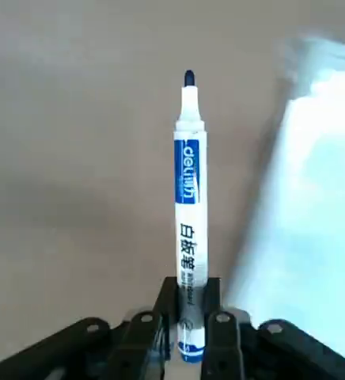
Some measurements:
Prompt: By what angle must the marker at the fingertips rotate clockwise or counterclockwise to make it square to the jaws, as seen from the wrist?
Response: 0 degrees

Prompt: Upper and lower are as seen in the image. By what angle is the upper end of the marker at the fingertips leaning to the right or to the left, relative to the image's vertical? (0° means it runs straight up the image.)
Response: 1 degree to the left

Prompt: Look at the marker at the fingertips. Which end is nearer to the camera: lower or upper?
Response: The upper end

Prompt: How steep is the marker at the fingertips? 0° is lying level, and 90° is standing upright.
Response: 10 degrees

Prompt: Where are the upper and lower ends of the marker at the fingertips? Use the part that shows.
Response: (188, 70) and (193, 362)

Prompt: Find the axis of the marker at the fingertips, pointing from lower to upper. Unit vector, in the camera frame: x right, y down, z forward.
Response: (-0.02, -0.99, -0.13)

